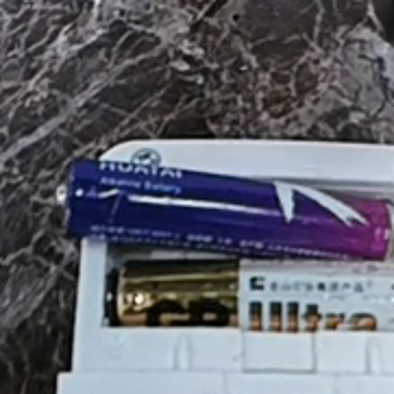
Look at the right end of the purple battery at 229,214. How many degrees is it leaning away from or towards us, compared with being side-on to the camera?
7° away.

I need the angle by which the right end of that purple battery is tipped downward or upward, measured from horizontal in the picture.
6° down.

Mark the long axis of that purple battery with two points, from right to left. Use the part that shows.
392,235 and 66,201

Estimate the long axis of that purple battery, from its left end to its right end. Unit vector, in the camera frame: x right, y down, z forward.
[0.99, 0.10, 0.07]

